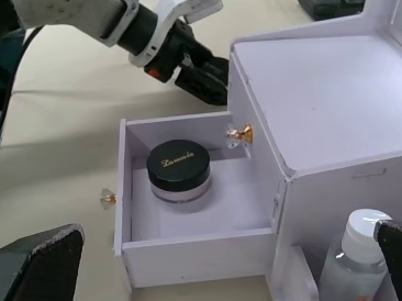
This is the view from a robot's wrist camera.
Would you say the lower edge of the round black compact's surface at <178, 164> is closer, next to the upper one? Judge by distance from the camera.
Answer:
yes
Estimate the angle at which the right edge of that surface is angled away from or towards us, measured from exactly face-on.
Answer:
6 deg towards
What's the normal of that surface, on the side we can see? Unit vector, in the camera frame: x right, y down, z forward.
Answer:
[-0.04, -0.72, -0.69]
